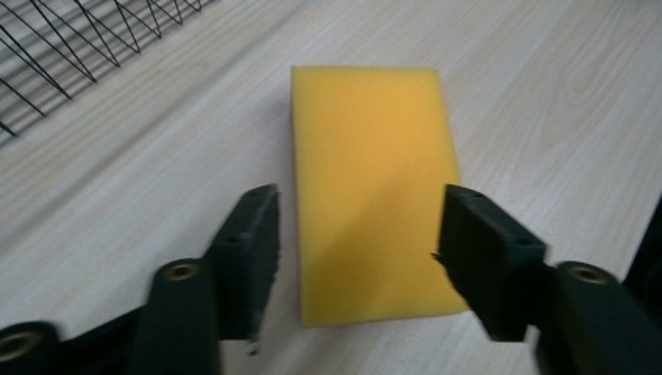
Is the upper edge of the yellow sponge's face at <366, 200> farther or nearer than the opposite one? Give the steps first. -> Normal (right, down, forward): (0.14, -0.30, -0.94)
Result: Farther.
